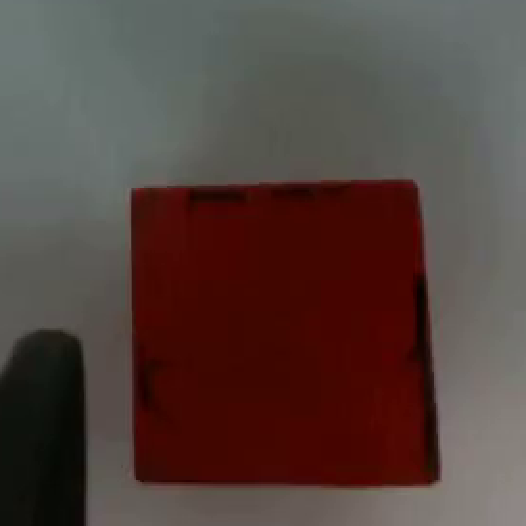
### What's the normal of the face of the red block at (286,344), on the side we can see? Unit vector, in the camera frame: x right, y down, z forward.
(-0.01, -0.11, -0.99)

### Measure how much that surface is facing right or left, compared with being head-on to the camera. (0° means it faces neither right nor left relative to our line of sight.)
0 degrees.

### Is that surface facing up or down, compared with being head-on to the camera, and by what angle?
Up by 3 degrees.

